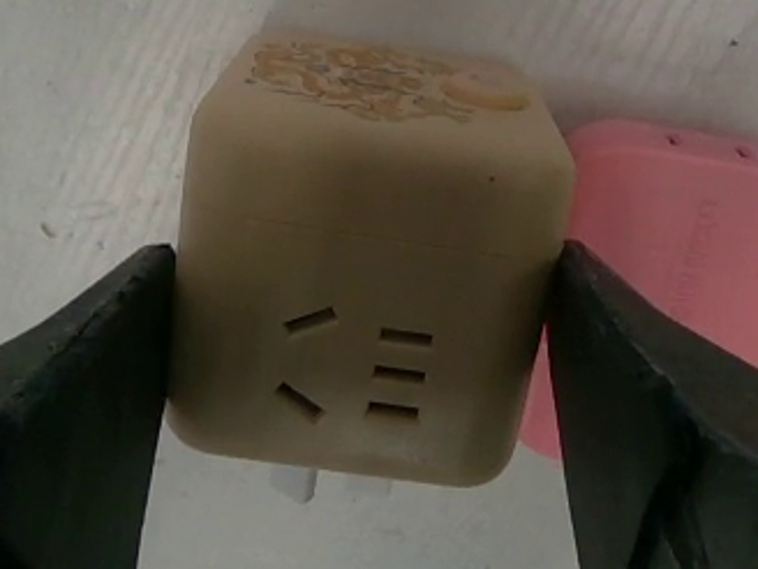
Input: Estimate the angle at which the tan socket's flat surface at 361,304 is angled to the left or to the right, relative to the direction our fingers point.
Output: 0 deg
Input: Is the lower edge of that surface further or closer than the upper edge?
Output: Further
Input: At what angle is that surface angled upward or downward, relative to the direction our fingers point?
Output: Upward by 30 deg
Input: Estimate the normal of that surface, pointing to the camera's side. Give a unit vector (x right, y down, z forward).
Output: [-0.03, 0.49, -0.87]
